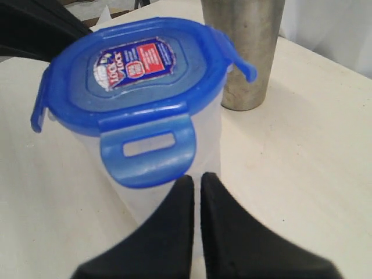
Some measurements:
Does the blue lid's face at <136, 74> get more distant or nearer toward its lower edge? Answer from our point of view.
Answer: Nearer
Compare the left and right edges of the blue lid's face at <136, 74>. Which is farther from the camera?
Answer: The left edge
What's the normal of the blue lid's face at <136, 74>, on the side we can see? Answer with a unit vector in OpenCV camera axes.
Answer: [-0.15, -0.63, -0.77]
